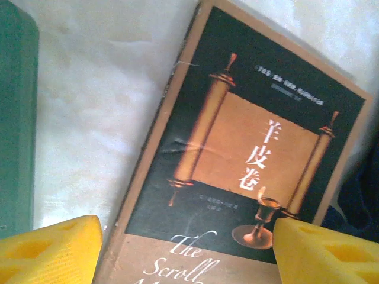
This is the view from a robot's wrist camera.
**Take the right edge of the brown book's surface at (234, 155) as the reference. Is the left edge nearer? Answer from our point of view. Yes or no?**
Yes.

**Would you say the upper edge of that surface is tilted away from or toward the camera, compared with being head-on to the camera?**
Toward.

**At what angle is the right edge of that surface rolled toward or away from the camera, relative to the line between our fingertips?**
17° away.

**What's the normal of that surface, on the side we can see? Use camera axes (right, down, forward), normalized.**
x=0.30, y=0.18, z=-0.94

